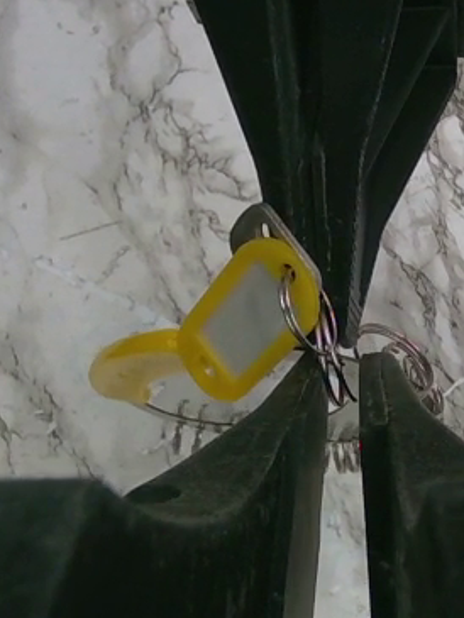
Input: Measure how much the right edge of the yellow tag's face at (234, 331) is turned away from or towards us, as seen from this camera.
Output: Towards us by 36 degrees.
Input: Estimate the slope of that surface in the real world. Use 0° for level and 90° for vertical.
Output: 57 degrees.
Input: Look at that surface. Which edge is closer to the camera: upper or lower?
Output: The upper edge.
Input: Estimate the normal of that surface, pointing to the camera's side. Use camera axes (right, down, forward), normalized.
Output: [-0.54, 0.39, -0.75]
